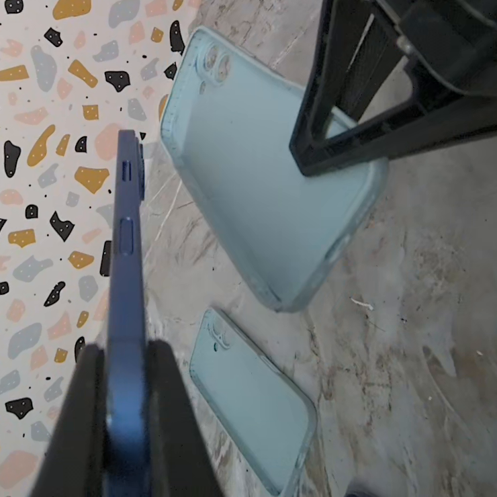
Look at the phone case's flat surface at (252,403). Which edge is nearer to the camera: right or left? the right edge
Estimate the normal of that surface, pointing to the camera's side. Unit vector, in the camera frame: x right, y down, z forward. (-0.76, -0.14, -0.63)
